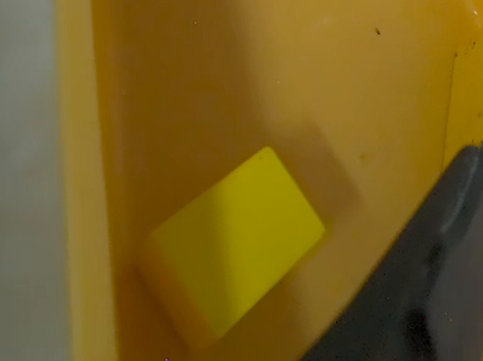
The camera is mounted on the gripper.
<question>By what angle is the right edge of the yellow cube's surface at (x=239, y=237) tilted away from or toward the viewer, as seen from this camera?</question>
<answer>Away by 6°</answer>
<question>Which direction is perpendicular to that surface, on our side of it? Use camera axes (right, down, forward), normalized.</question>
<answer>(0.10, -0.15, -0.98)</answer>
